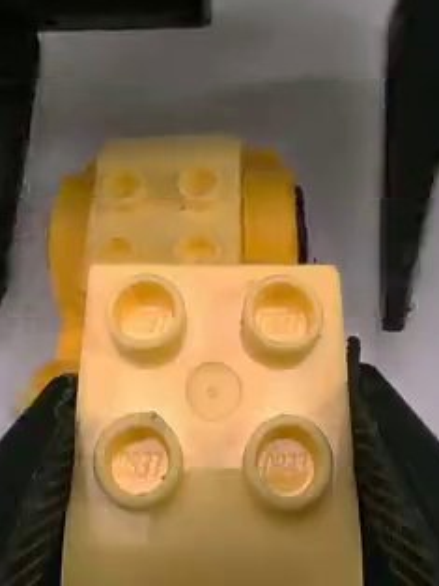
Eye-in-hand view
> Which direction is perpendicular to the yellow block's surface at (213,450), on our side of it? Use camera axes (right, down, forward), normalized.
x=0.00, y=-0.29, z=-0.96
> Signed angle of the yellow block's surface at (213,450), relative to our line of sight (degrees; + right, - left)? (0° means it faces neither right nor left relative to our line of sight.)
0
